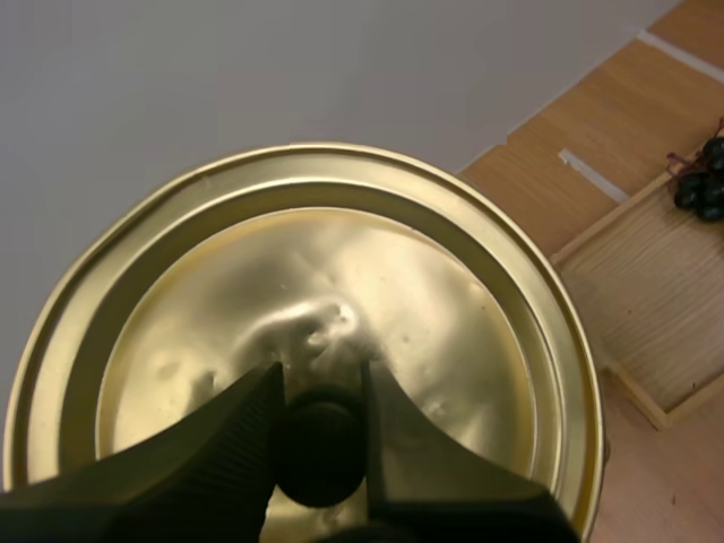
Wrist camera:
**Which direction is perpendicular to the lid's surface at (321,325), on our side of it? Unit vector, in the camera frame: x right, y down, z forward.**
x=0.04, y=-0.11, z=-0.99

